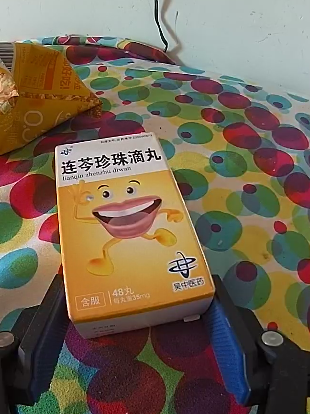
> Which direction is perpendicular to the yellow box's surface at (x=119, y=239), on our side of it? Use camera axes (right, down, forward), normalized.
[0.05, -0.59, -0.81]
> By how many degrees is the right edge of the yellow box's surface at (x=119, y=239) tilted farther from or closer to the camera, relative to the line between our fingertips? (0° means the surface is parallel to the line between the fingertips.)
0 degrees
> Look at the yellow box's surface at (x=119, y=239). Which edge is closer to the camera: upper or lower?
Lower
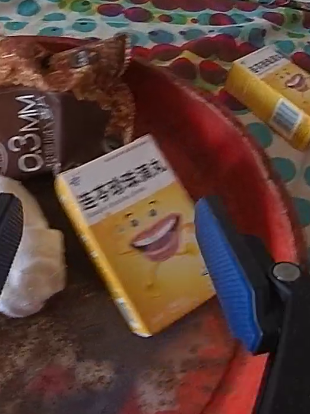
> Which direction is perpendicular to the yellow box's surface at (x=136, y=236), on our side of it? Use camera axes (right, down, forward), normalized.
[0.29, -0.21, -0.93]
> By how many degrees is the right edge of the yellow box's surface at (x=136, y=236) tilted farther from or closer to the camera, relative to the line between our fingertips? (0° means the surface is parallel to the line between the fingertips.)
9 degrees farther
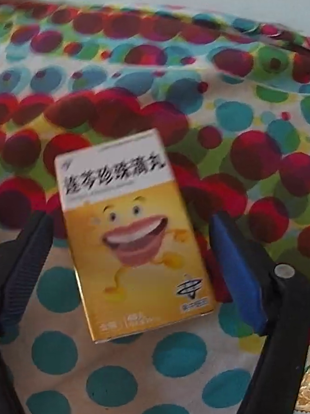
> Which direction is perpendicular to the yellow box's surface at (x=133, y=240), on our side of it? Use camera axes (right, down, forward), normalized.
[-0.03, -0.34, -0.94]
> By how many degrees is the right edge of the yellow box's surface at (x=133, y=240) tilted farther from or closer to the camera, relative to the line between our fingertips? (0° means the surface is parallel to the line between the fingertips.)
7 degrees closer
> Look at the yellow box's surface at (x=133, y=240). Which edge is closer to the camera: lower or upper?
Lower
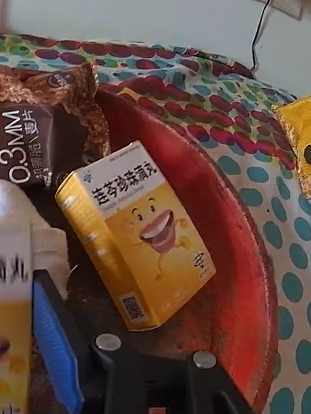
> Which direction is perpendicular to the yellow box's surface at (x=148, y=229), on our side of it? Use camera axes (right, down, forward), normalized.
[0.55, -0.37, -0.75]
